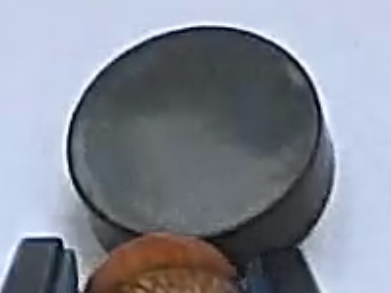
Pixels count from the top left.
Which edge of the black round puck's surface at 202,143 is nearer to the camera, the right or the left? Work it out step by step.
Normal (right, down, forward): x=-0.12, y=-0.71, z=-0.69
Result: the right edge
